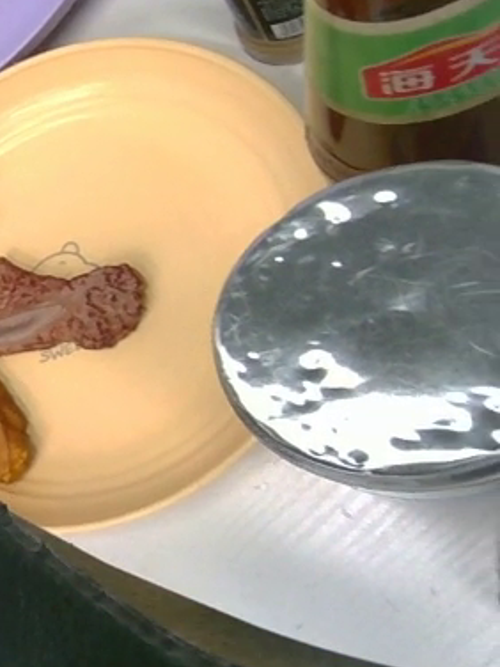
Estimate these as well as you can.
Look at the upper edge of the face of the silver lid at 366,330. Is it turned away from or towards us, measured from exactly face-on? away from us
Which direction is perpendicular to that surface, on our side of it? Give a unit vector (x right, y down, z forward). x=-0.19, y=-0.18, z=-0.97
